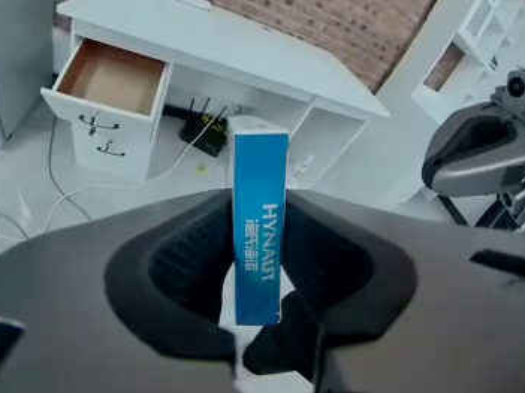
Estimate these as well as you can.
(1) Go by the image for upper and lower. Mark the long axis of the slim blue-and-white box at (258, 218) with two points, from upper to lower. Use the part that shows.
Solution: (262, 121) and (253, 325)
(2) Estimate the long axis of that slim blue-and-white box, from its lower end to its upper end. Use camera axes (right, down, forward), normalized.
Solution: [0.04, -0.88, -0.47]
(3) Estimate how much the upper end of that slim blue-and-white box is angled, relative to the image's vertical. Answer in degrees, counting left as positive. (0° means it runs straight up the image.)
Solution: -3
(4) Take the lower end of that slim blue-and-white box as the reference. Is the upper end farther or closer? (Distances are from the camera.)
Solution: Closer
